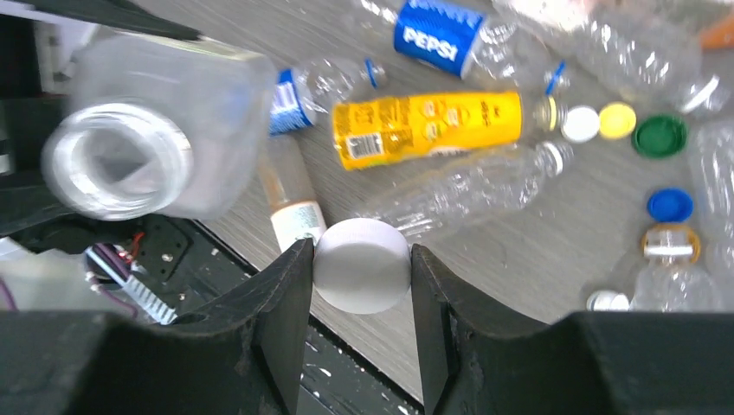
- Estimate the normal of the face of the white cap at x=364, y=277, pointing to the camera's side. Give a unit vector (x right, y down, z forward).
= x=-0.06, y=0.33, z=-0.94
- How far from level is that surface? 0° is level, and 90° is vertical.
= 26 deg
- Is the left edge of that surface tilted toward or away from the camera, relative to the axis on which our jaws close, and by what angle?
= 3 deg away
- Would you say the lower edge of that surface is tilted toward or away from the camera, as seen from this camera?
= Away
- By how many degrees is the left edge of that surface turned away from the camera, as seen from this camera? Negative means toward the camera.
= 4
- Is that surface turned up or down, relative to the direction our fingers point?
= Up
